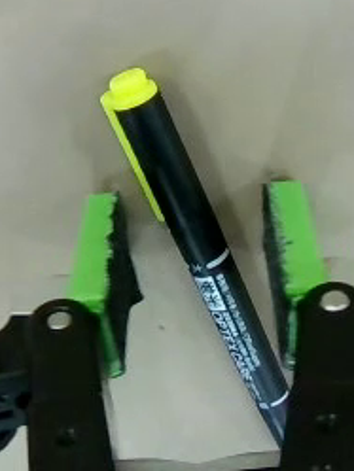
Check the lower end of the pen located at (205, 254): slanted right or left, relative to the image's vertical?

right

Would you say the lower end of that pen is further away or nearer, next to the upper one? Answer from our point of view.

further away

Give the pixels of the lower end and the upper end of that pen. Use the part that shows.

(292, 436) and (121, 72)

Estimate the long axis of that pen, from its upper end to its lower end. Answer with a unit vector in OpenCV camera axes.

x=0.37, y=0.78, z=0.50

